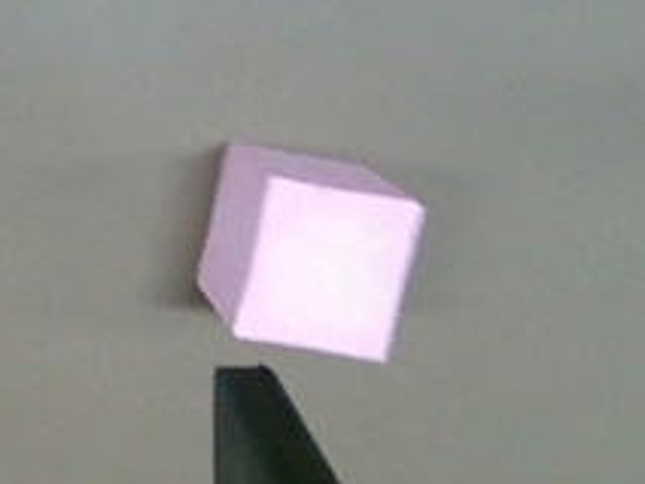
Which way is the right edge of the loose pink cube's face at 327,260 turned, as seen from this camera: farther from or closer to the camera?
farther

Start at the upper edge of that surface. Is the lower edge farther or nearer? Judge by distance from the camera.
farther

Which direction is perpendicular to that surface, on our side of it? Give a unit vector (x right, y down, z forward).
(0.34, 0.29, -0.90)

